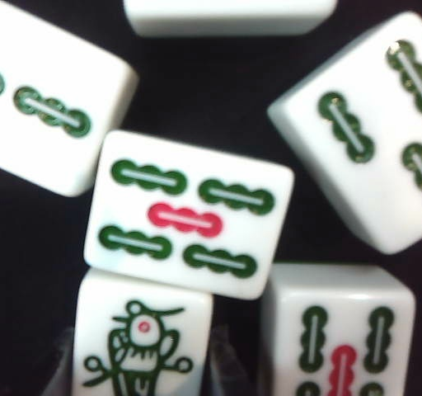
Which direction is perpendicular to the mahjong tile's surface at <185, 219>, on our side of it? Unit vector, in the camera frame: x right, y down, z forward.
x=0.07, y=0.19, z=-0.98
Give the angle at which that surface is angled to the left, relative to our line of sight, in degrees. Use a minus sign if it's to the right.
0
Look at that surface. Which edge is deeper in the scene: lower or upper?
The lower edge.
